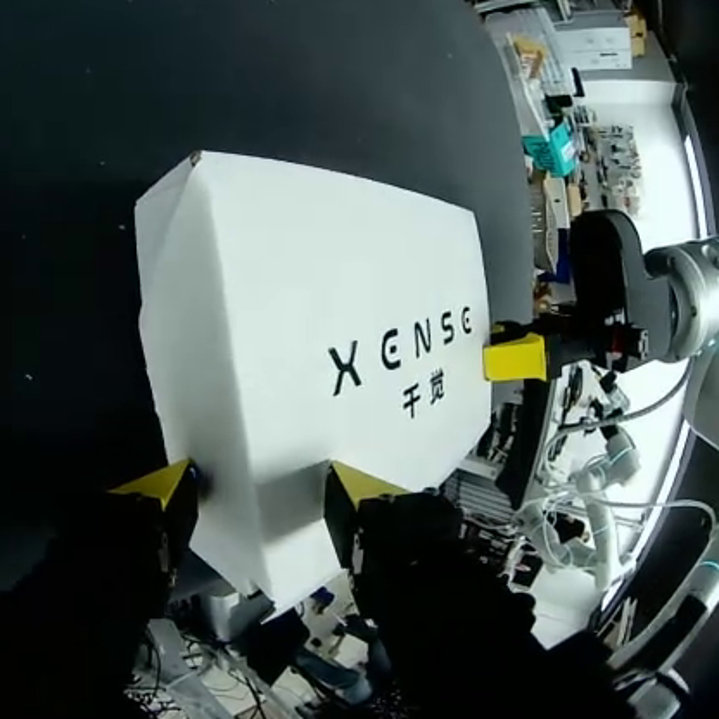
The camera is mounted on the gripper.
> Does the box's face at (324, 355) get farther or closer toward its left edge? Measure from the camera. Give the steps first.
Normal (right, down, forward): (0.80, 0.06, -0.59)
Result: closer
